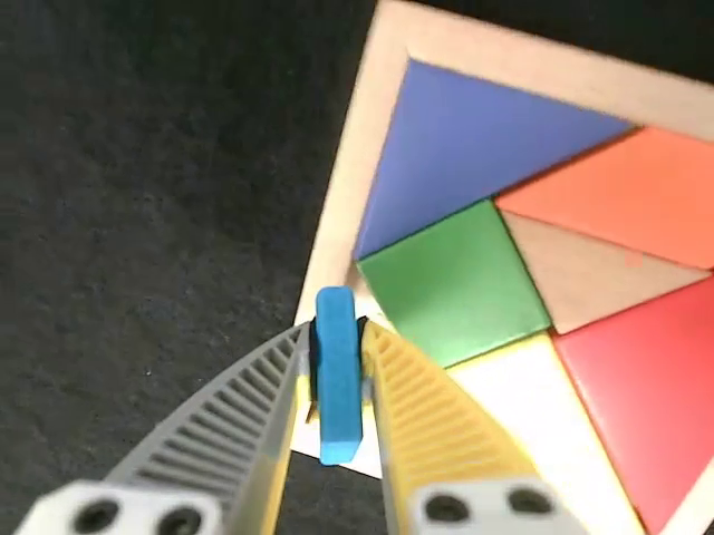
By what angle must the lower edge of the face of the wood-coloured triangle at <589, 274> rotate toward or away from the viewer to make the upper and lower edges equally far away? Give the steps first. Normal (right, down, forward): x=-0.13, y=0.31, z=-0.94
Result: Turn it toward the viewer by 19 deg.
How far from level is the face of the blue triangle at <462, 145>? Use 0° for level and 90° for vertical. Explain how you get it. Normal (right, down, forward): x=-0.11, y=0.38, z=-0.92
Up: x=-0.13, y=0.33, z=-0.94
Result: 3 deg.
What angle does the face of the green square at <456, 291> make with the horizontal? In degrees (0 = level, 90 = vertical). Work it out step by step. Normal (right, down, forward): x=-0.13, y=0.31, z=-0.94
Up: x=-0.13, y=0.33, z=-0.94
Result: 1 deg.
